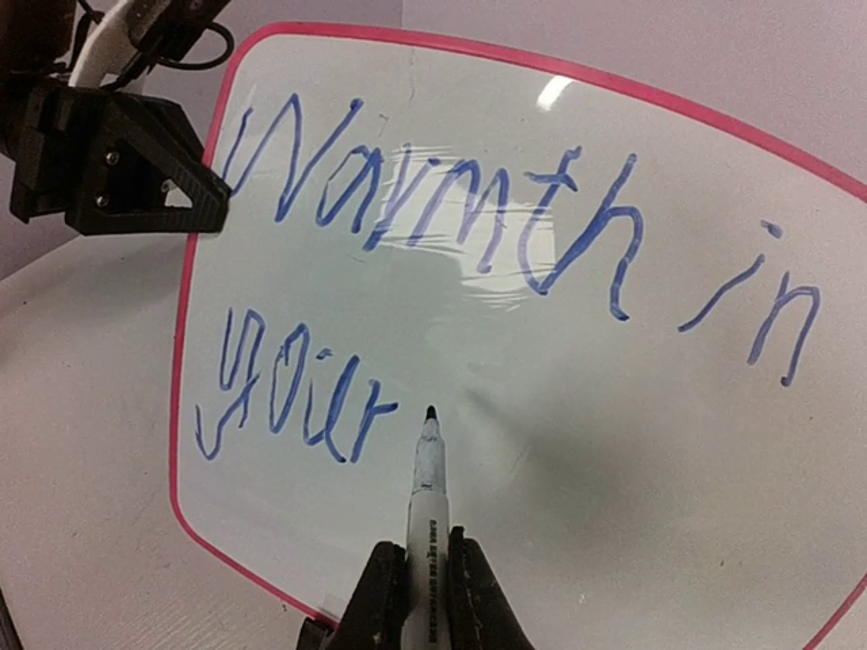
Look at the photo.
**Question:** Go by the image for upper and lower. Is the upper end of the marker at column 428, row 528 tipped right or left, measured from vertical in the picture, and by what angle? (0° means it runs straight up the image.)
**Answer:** 1° right

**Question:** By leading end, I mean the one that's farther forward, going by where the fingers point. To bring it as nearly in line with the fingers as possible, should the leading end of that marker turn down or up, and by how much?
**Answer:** turn it 6° up

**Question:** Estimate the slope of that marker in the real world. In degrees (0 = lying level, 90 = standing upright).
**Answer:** 26°

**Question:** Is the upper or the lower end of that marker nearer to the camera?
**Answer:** lower

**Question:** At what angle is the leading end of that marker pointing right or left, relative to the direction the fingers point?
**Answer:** 1° right

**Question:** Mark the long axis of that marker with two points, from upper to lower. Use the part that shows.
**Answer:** column 430, row 406 and column 426, row 649

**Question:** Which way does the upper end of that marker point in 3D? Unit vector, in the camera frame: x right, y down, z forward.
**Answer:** [0.00, -0.35, 0.94]

